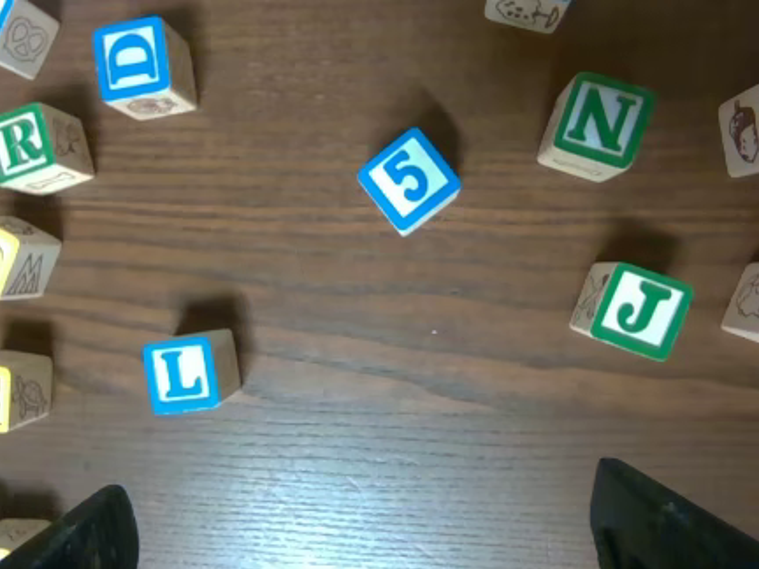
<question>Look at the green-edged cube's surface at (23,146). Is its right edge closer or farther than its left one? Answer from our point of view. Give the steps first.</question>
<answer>Normal (right, down, forward): (-0.08, 0.05, -1.00)
Result: closer</answer>
